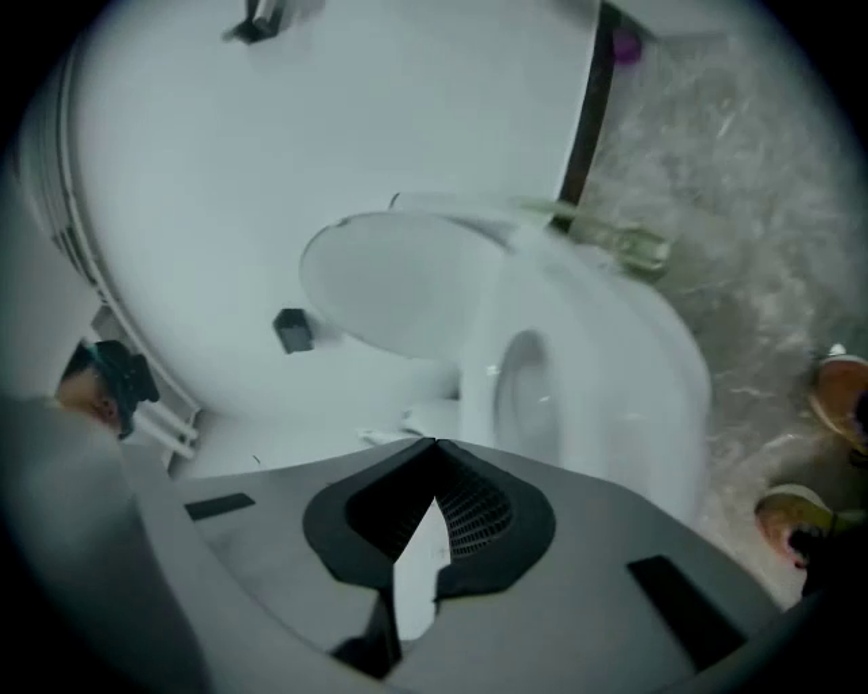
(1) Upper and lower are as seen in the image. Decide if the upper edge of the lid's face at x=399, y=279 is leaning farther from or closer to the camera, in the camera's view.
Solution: Closer to the camera
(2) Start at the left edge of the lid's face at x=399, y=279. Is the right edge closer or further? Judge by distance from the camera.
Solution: Closer
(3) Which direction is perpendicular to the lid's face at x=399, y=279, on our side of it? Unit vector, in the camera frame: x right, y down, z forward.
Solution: (-0.18, 0.70, -0.69)
